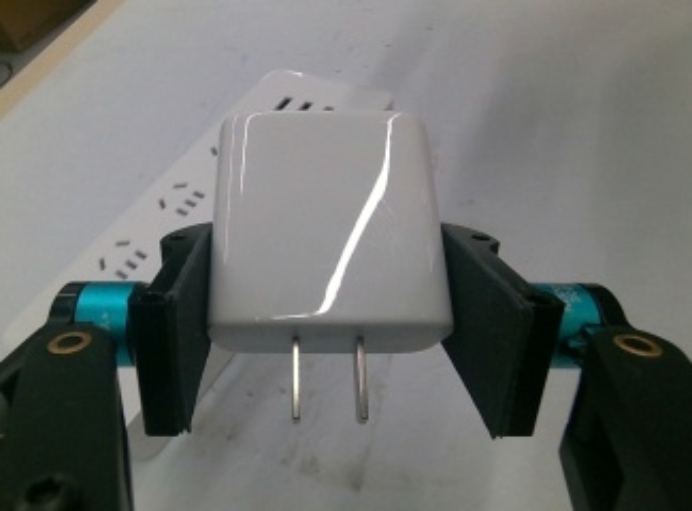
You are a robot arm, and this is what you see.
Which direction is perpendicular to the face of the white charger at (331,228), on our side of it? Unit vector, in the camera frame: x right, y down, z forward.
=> (0.09, -0.40, -0.91)
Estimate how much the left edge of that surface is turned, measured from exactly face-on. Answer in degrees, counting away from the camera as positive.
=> -4
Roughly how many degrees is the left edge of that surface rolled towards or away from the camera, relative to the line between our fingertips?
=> 2° away
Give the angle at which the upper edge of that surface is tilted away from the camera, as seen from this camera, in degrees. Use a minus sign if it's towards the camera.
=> 27
